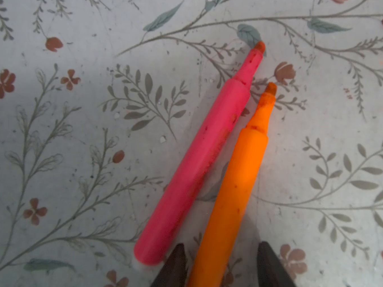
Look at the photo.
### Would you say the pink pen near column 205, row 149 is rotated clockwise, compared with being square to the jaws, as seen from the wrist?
yes

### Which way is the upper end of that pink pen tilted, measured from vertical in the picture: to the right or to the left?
to the right

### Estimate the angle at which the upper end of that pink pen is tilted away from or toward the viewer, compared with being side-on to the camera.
1° away from the viewer

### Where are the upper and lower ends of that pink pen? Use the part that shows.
column 263, row 42 and column 142, row 264

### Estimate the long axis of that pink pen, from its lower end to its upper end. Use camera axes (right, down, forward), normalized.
[0.51, -0.86, 0.00]

